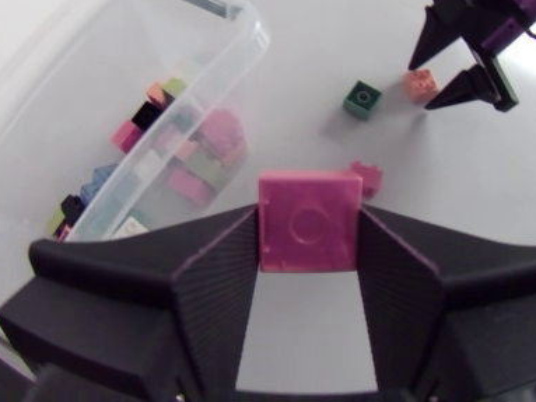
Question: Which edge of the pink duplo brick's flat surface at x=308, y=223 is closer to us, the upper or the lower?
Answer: The upper edge

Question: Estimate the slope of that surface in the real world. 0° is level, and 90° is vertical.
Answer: 30°

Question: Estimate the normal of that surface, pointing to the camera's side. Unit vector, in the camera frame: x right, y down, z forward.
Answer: (-0.12, 0.27, -0.95)

